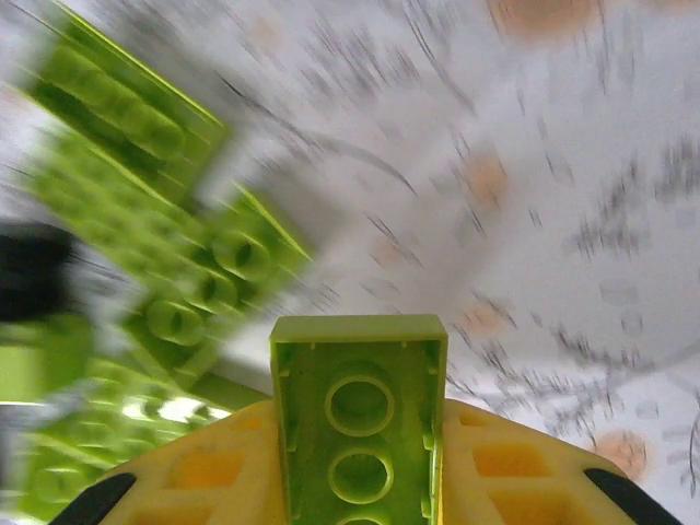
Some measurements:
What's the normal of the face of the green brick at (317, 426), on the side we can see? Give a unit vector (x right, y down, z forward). x=-0.01, y=0.14, z=-0.99
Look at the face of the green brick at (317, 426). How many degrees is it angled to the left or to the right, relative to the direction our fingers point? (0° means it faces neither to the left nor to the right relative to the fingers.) 0 degrees
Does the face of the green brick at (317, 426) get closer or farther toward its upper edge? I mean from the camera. closer
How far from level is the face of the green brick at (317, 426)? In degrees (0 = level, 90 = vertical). 8 degrees
